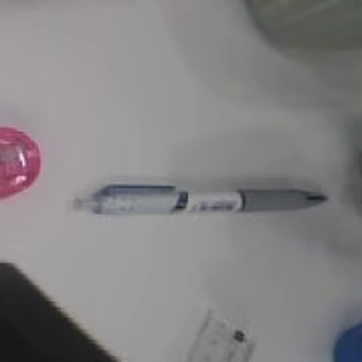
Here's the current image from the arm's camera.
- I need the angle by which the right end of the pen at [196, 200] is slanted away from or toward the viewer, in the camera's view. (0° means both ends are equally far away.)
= Away by 33°.
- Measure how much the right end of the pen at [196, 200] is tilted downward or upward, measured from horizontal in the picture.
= 0°.
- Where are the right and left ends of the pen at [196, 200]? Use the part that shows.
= [326, 201] and [77, 199]
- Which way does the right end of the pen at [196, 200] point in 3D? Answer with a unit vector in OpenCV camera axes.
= x=0.85, y=-0.01, z=0.53
